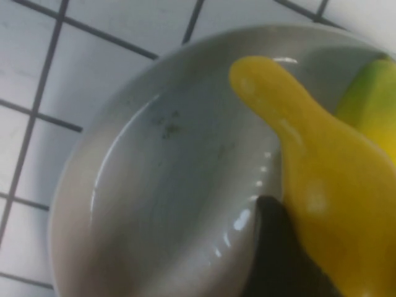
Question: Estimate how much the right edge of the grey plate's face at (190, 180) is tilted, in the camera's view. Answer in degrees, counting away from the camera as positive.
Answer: 8

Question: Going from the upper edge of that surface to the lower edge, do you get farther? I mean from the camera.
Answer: Yep.

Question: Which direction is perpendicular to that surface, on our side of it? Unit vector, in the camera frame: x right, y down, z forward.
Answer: x=0.14, y=0.28, z=-0.95

